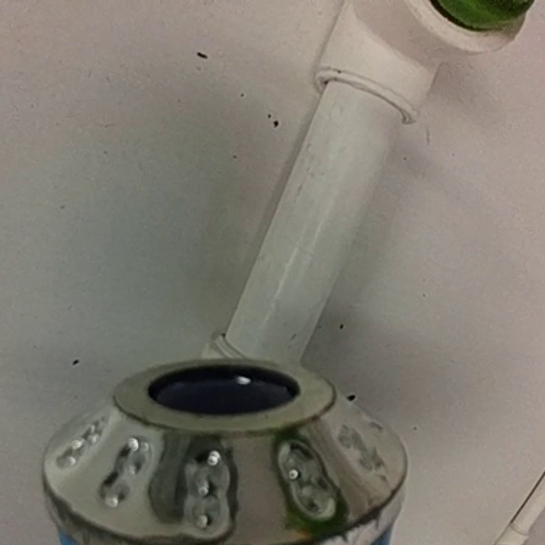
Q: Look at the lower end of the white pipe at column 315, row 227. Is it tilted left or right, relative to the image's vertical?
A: Left.
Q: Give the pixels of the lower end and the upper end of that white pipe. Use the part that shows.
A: column 260, row 361 and column 369, row 92
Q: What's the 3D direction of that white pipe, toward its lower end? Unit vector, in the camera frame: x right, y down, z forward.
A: [-0.37, 0.91, 0.17]
